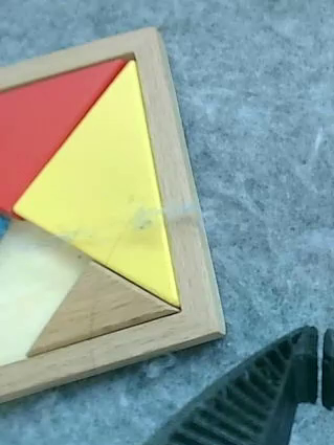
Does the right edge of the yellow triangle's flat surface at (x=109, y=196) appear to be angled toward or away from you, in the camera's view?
toward me
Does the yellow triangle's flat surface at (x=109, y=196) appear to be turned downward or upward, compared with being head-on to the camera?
upward
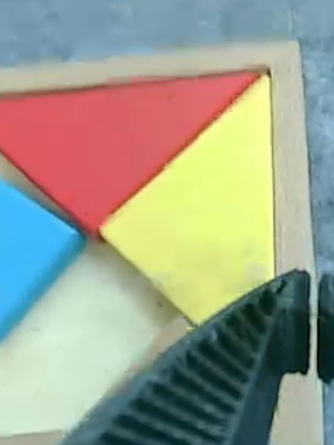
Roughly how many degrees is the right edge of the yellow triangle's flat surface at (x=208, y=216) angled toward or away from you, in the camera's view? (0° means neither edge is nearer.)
toward me by 14°
